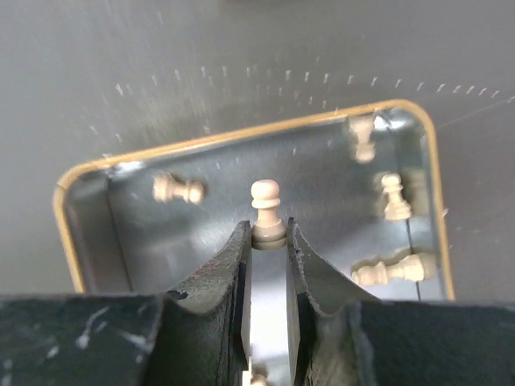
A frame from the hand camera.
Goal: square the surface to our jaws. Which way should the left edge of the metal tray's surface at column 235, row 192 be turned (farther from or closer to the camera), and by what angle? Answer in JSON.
{"turn": "farther", "degrees": 2}
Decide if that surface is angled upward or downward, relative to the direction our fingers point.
Up.
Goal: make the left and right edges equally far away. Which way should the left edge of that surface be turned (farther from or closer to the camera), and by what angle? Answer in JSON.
{"turn": "closer", "degrees": 4}
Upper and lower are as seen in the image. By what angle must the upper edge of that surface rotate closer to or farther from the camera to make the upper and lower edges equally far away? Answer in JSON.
{"turn": "farther", "degrees": 8}
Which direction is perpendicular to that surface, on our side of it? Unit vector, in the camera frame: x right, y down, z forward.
x=-0.01, y=0.15, z=-0.99
